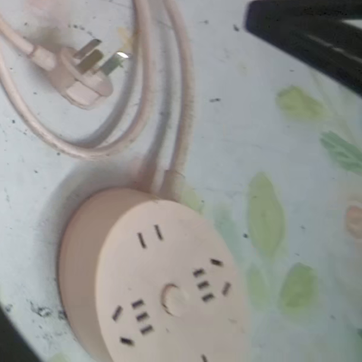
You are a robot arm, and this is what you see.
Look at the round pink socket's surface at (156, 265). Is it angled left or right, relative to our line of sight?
Right
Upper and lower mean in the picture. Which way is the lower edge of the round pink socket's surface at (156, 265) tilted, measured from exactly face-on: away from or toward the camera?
Away from the camera
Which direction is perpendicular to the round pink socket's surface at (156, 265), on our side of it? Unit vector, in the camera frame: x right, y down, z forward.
[0.75, 0.08, -0.65]
